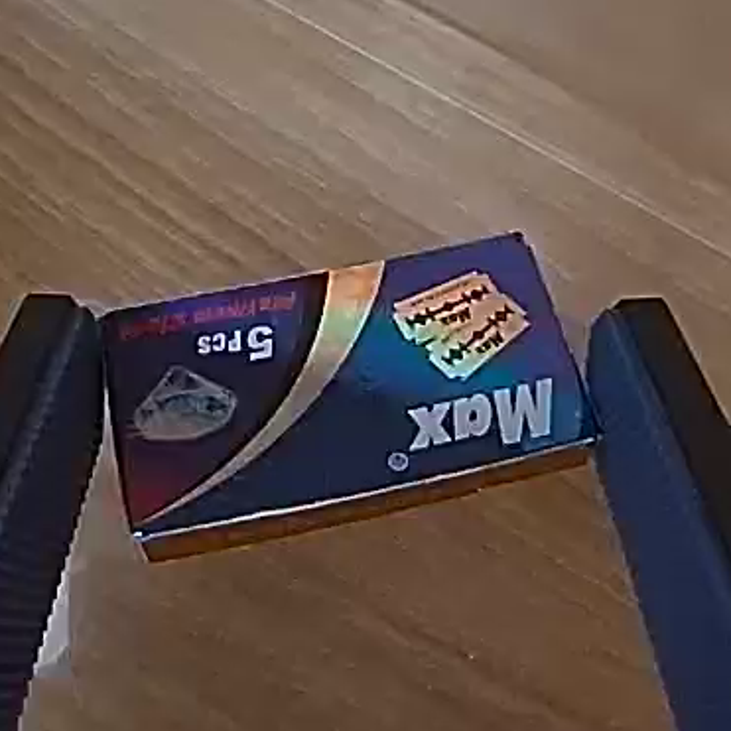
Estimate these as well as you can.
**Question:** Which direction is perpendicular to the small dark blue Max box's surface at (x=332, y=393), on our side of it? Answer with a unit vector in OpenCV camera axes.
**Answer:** [0.00, -0.43, -0.90]

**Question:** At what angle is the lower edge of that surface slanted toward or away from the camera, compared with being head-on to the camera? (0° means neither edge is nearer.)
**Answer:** toward the camera by 24 degrees

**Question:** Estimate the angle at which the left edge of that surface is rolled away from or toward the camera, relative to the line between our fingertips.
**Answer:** away from the camera by 2 degrees

